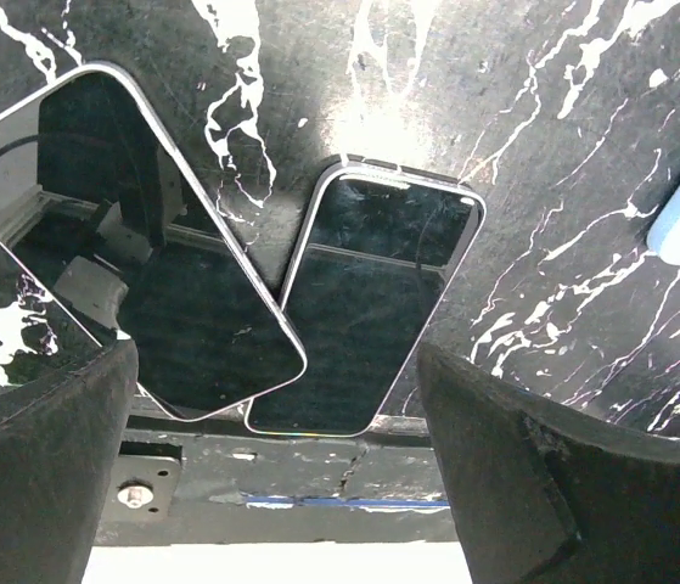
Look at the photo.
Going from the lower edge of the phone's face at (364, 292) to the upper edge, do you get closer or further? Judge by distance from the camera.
Closer
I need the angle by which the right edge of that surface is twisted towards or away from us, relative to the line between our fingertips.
Away from us by 8 deg
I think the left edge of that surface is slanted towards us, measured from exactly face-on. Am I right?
Yes
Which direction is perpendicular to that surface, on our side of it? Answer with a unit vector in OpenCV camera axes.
(0.23, 0.59, -0.77)
